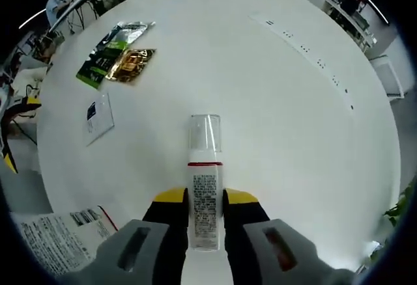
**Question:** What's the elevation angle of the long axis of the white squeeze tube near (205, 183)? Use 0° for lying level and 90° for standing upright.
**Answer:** 4 degrees

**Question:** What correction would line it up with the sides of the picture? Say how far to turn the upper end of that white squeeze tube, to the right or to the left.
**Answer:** turn it to the right by 1 degree

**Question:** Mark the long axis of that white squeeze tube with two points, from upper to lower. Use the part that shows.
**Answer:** (204, 114) and (206, 250)

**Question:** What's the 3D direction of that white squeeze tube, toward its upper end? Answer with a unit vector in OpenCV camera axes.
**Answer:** x=-0.02, y=-0.98, z=0.21

